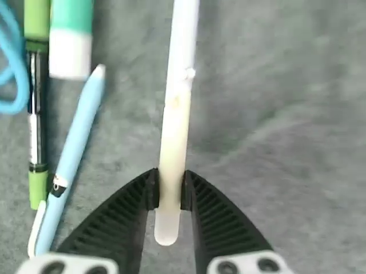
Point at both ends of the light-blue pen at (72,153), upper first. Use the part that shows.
(101,64) and (39,255)
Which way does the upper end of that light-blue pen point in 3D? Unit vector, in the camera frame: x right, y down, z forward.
[0.37, -0.90, -0.21]
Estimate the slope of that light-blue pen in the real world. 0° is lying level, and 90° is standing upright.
0 degrees
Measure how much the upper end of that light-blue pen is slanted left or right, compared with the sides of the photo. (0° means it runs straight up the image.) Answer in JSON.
{"direction": "right", "degrees": 18}
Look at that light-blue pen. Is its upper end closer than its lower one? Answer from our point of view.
yes
